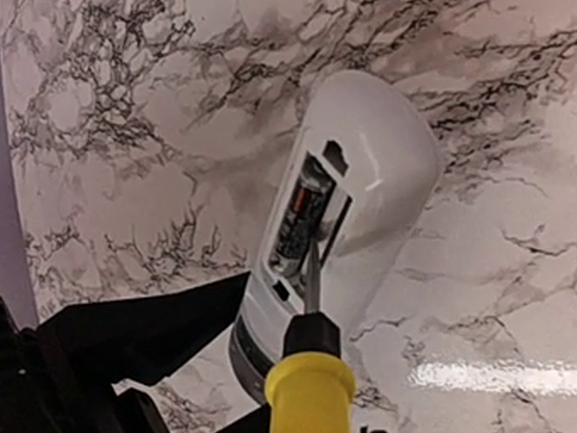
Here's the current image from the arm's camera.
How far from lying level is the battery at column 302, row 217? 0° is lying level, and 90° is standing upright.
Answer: 4 degrees.
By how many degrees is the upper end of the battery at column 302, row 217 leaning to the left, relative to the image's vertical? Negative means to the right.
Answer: -20
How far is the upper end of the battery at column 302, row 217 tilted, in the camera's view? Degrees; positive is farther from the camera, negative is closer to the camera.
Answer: -34
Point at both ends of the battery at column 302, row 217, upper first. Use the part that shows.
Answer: column 323, row 159 and column 281, row 276
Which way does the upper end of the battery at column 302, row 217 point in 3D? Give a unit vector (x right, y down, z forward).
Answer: x=0.27, y=-0.79, z=-0.56
